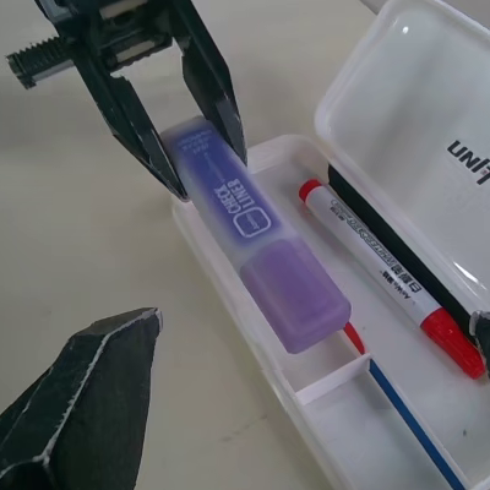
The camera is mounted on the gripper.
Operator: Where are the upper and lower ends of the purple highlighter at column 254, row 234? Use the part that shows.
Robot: column 178, row 125 and column 327, row 338
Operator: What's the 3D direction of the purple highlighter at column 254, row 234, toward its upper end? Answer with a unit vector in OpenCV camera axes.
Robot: [-0.48, -0.70, 0.53]
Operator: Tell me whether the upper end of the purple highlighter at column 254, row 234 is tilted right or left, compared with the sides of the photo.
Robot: left
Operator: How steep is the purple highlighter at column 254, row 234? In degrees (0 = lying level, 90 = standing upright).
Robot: 3°
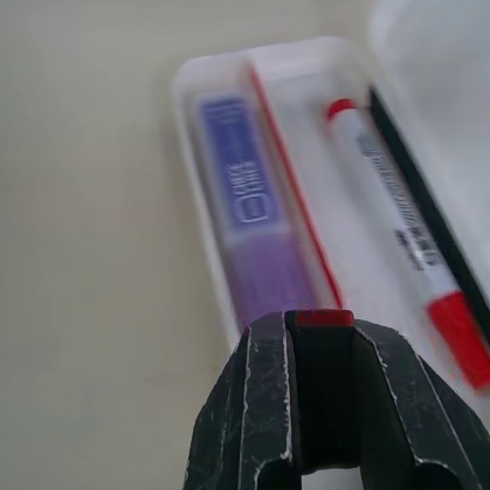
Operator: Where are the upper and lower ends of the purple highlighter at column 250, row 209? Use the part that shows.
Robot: column 218, row 94 and column 280, row 317
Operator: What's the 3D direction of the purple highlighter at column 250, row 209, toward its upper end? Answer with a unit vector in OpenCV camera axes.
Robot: [-0.22, -0.85, 0.47]
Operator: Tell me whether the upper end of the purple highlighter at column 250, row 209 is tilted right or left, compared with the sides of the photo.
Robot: left
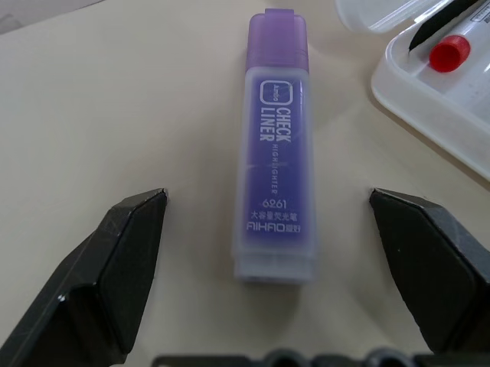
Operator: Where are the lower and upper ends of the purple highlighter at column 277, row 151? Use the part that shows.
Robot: column 274, row 282 and column 280, row 9
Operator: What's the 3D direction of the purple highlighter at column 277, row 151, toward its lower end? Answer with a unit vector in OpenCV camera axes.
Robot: [-0.06, 0.90, -0.44]
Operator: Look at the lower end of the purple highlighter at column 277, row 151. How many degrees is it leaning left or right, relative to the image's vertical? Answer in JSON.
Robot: {"direction": "left", "degrees": 1}
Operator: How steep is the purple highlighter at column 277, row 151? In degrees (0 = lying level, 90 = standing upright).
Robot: 2°
